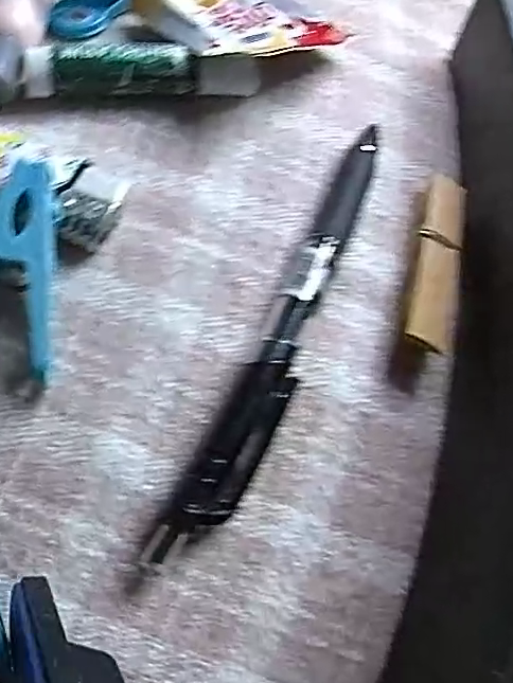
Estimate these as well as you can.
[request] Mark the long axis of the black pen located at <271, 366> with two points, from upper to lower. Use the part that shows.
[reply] <370, 123> and <143, 598>
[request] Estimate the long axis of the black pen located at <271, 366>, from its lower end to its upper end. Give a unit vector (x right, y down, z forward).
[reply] x=0.41, y=-0.80, z=0.44
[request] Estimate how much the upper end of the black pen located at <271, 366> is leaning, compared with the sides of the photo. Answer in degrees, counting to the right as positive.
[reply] 25
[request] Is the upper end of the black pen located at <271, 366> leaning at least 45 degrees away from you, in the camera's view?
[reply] no
